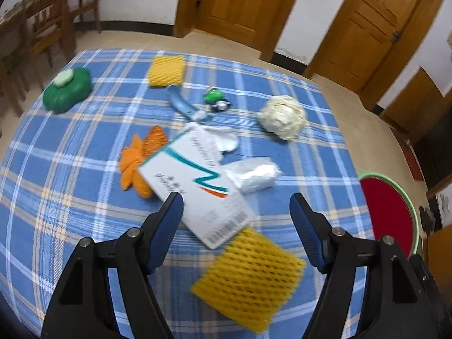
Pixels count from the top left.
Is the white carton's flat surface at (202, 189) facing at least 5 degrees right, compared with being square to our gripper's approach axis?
Yes
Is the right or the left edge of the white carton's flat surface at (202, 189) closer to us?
The left edge
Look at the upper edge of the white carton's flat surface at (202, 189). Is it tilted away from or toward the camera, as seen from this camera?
Toward the camera
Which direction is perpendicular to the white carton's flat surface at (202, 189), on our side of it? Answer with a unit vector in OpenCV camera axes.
[0.31, 0.21, -0.93]
